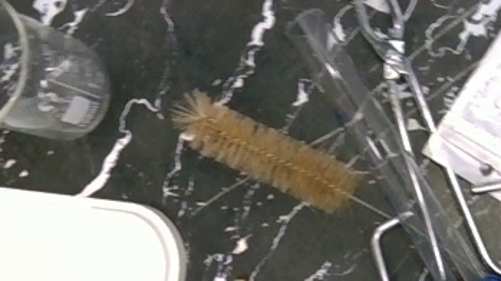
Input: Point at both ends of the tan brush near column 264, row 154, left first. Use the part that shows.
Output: column 173, row 111 and column 353, row 196
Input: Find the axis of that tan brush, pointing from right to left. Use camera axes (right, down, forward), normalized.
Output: [-0.89, -0.41, 0.21]
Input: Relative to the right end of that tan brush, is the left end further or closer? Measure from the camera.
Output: Further
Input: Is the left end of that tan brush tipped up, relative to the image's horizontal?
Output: Yes
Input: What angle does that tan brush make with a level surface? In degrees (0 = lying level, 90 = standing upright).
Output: 7 degrees
